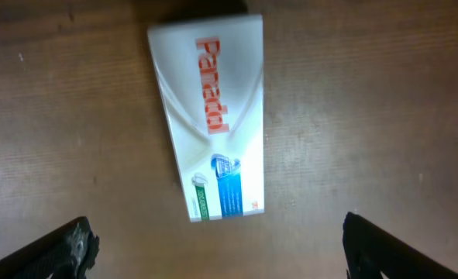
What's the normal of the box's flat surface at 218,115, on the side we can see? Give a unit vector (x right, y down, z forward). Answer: x=0.13, y=0.50, z=-0.85
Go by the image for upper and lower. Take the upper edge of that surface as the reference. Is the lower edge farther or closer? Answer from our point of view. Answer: farther
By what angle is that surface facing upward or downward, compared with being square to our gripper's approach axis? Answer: downward by 6°
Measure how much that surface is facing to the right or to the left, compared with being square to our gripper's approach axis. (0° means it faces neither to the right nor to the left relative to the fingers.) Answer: to the right by 4°
